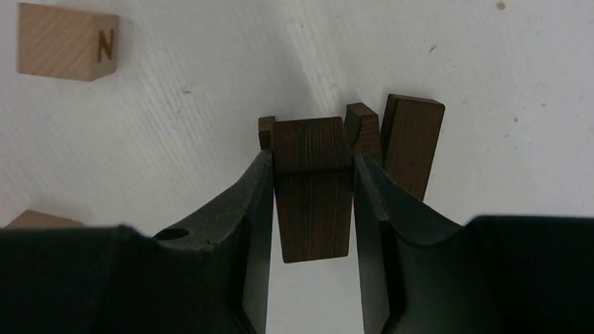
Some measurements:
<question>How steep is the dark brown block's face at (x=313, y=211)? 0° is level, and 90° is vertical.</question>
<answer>14°.</answer>
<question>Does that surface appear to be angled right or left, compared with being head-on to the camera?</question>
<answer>Right.</answer>
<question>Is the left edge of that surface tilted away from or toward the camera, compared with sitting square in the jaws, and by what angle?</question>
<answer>11° toward.</answer>
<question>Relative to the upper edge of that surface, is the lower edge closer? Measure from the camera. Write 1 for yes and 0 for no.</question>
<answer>0</answer>
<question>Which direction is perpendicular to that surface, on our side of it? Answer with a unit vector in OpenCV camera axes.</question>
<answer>[0.13, 0.58, -0.81]</answer>
